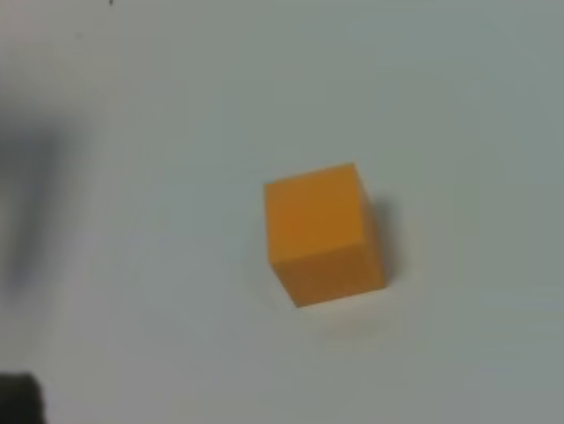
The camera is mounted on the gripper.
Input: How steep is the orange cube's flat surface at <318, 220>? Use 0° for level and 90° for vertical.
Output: 3 degrees
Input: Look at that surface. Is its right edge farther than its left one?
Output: no
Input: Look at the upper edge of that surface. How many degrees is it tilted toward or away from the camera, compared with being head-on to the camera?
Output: 35 degrees away
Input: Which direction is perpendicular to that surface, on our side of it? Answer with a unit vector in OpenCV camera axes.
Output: [-0.29, -0.56, -0.78]
